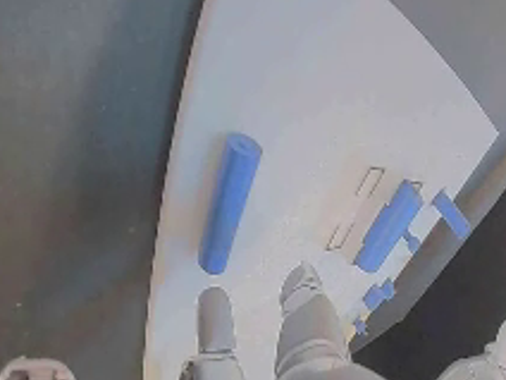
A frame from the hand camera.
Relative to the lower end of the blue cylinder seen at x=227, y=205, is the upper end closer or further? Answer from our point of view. closer
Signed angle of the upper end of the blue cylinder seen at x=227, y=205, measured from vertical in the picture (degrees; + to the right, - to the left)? 15
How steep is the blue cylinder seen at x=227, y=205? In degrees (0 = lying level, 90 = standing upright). 1°
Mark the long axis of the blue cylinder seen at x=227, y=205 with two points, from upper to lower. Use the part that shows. x=247, y=136 and x=210, y=274
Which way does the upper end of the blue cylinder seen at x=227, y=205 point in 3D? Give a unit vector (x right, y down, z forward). [0.31, -0.83, -0.47]
